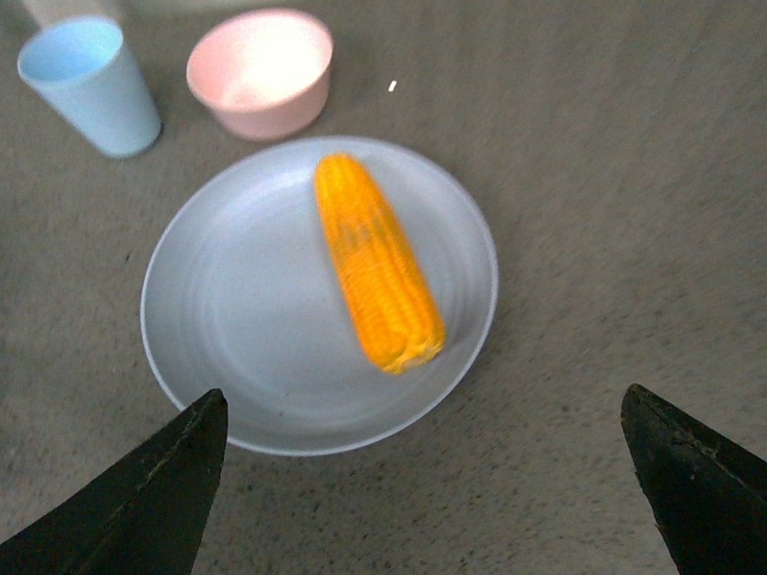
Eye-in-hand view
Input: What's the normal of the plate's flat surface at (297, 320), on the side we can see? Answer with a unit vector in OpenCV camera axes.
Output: [-0.12, -0.45, -0.88]
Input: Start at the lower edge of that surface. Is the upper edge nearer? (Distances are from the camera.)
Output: no
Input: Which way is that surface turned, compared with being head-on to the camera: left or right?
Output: left
